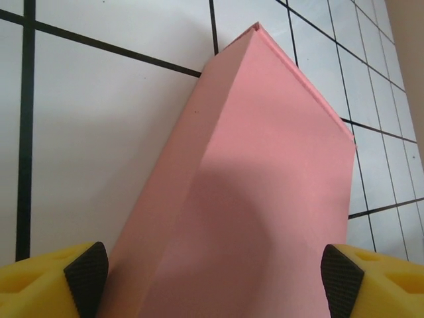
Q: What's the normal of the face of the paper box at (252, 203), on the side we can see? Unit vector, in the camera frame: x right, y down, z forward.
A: [0.62, -0.17, -0.77]
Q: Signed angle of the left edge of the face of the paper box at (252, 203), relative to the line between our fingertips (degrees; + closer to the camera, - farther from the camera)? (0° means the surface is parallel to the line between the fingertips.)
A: 38
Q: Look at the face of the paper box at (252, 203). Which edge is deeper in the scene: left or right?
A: the right edge
